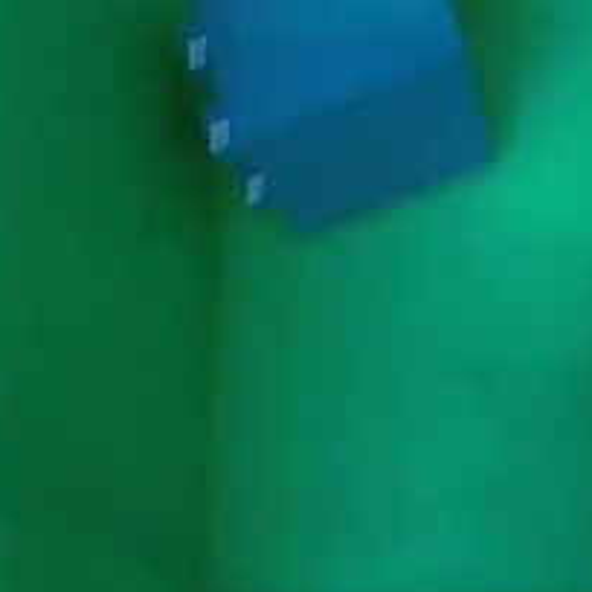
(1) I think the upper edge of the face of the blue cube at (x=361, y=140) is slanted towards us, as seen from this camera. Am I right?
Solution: yes
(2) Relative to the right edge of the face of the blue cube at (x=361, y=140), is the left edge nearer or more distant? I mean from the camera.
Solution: nearer
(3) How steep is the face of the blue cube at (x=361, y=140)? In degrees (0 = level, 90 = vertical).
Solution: 88°
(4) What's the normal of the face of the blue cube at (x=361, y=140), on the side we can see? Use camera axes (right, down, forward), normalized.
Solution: x=0.23, y=0.82, z=-0.53
